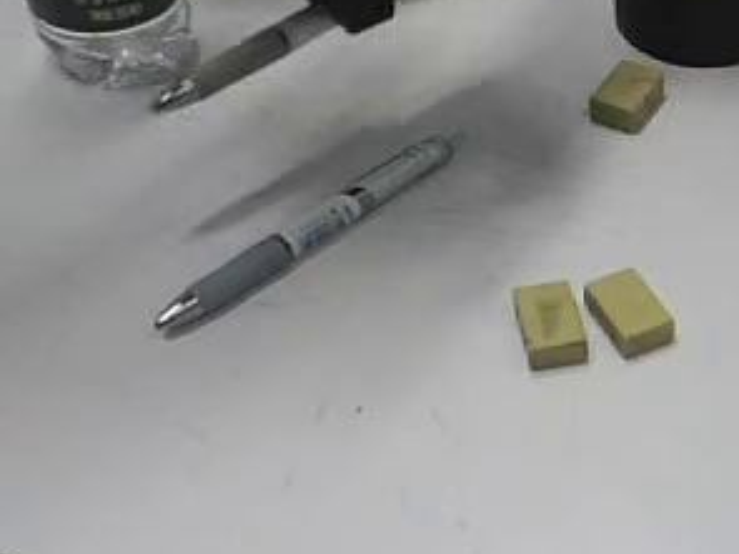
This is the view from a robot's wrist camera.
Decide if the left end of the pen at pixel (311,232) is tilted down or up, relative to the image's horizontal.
down
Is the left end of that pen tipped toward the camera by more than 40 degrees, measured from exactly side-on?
no
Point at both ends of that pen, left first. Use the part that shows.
(158,332) and (454,138)
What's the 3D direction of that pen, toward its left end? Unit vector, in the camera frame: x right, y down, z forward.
x=-0.72, y=0.55, z=-0.42
